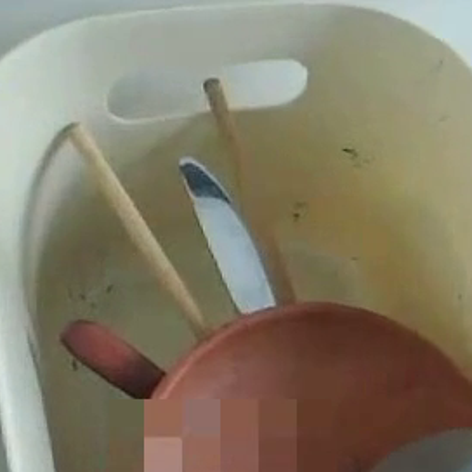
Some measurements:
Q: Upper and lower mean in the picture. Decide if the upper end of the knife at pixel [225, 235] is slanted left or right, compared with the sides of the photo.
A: Left
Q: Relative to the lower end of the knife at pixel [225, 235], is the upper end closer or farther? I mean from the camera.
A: Farther
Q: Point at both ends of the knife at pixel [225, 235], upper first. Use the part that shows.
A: [190, 155] and [259, 311]
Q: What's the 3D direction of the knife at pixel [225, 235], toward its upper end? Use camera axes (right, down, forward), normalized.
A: [-0.36, -0.82, 0.45]
